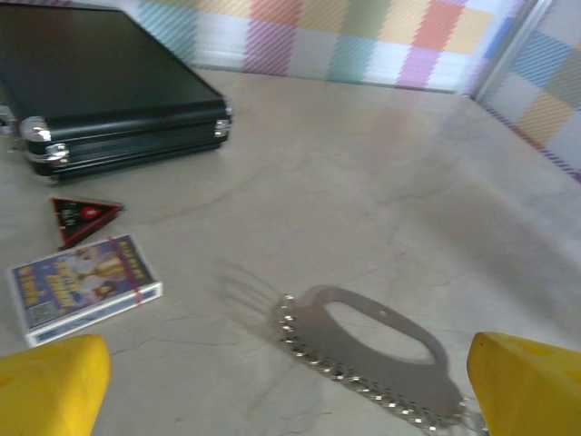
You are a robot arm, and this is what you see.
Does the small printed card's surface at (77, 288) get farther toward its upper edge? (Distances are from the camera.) yes
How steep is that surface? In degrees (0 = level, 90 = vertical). 1 degree
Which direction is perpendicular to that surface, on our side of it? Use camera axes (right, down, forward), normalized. x=0.24, y=-0.70, z=-0.68
